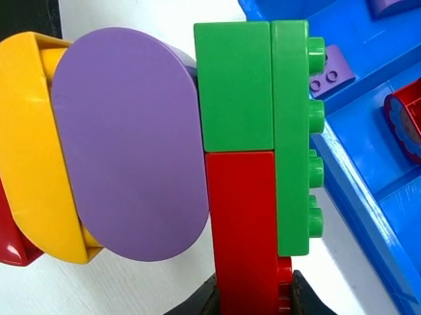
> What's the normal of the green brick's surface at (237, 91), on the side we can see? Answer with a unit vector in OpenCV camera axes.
[-0.13, 0.08, -0.99]
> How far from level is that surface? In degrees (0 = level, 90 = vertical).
14 degrees.
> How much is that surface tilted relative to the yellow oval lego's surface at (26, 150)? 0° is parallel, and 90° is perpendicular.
1 degree.
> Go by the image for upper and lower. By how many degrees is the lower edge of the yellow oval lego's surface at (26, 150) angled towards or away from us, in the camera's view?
Away by 8 degrees.
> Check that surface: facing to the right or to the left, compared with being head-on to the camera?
Left.
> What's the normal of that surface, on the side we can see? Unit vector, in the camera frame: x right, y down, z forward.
[-0.13, 0.10, -0.99]
